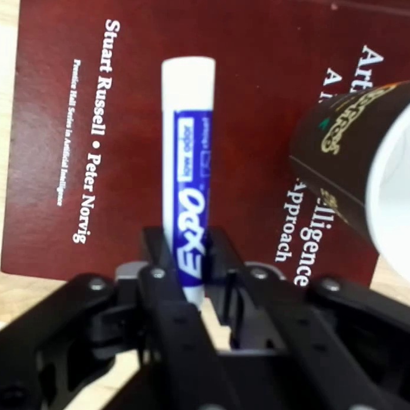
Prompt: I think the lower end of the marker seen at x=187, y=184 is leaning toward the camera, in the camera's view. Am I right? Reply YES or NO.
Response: NO

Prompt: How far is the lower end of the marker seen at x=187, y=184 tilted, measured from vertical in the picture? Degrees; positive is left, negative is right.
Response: 0

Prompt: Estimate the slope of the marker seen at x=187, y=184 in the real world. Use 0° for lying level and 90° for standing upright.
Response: 6°

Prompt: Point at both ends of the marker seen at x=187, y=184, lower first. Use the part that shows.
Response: x=186, y=306 and x=188, y=56

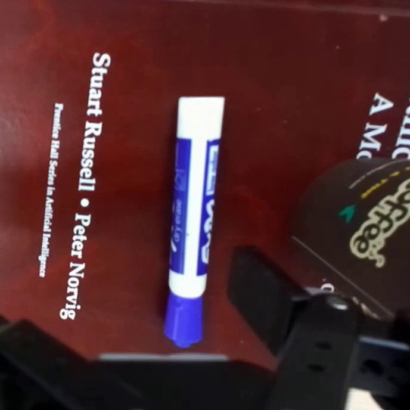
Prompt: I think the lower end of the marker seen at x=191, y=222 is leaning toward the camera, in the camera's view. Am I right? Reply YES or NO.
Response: NO

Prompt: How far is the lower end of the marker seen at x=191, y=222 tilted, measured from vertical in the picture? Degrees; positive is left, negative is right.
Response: 4

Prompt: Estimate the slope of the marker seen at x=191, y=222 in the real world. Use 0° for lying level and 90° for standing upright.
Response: 2°

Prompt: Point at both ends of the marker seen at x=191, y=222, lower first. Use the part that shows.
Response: x=183, y=348 and x=200, y=96

